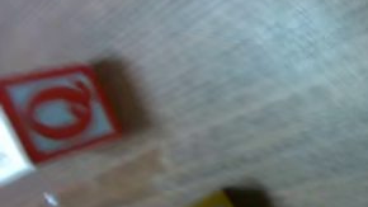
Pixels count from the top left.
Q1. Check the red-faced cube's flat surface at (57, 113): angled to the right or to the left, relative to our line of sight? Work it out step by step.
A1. Normal (right, down, forward): [0.53, -0.27, -0.81]
Result: Right.

